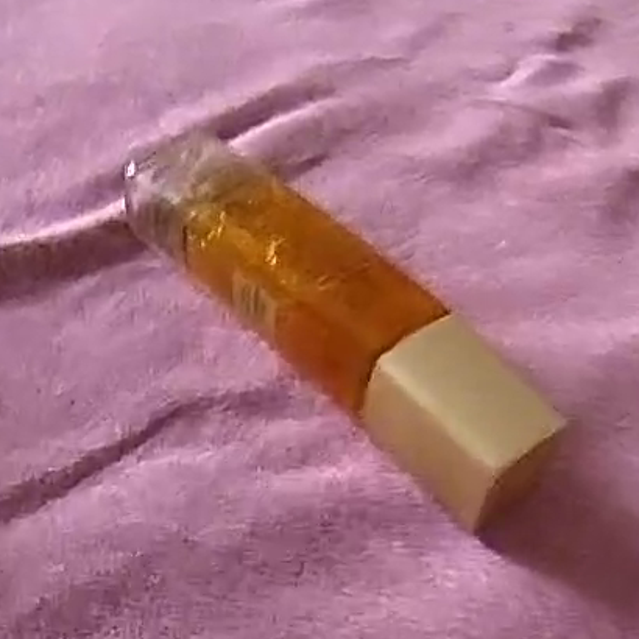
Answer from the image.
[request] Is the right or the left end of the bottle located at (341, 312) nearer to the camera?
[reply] right
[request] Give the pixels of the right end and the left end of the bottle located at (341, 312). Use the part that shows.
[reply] (526, 492) and (136, 156)
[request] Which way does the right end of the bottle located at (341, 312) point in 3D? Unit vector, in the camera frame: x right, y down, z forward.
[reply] [0.67, 0.60, -0.44]
